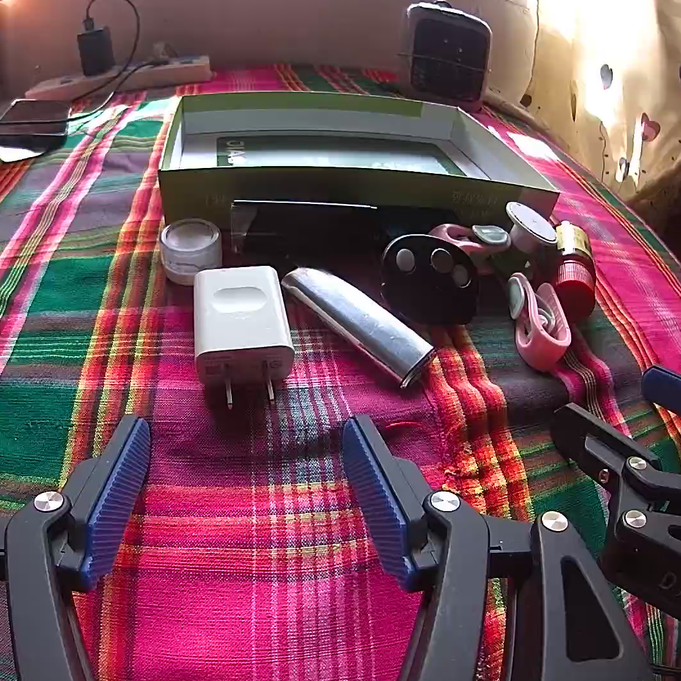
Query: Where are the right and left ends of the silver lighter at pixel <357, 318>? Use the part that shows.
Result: <421, 371> and <291, 267>
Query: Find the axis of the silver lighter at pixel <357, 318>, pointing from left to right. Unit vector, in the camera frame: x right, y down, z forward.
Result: x=0.72, y=0.60, z=-0.34
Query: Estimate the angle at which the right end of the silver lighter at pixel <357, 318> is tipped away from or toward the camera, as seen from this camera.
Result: toward the camera by 21°
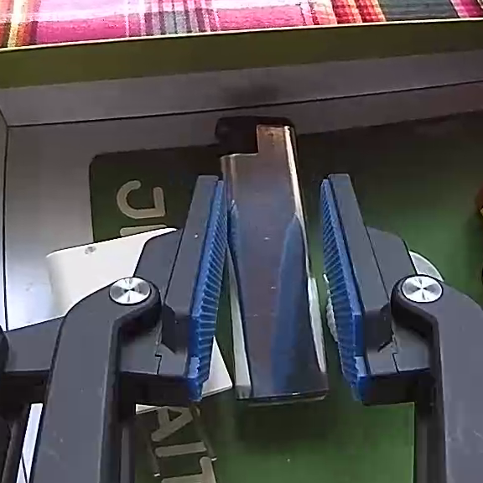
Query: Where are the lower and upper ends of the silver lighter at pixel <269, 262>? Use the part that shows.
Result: <280, 402> and <258, 121>
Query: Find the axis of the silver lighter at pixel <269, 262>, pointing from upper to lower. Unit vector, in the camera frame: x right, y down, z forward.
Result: x=0.05, y=0.95, z=-0.30
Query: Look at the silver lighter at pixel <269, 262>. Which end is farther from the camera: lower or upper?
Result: the upper end
